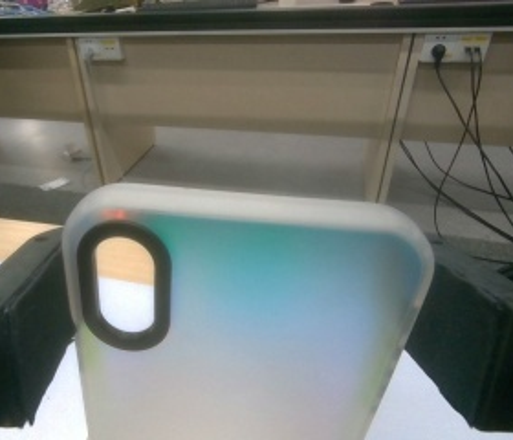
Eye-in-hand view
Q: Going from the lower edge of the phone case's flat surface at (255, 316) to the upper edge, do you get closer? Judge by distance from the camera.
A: yes
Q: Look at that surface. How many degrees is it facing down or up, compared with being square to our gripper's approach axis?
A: 8 degrees down
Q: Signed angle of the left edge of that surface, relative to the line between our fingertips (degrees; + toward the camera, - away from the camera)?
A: -4
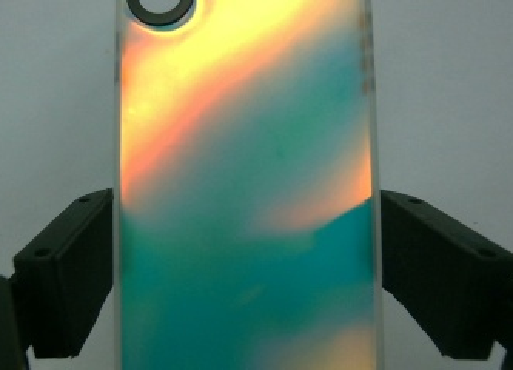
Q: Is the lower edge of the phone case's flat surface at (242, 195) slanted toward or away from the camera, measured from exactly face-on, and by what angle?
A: 2 degrees toward
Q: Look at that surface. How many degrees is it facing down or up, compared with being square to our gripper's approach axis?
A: 21 degrees up
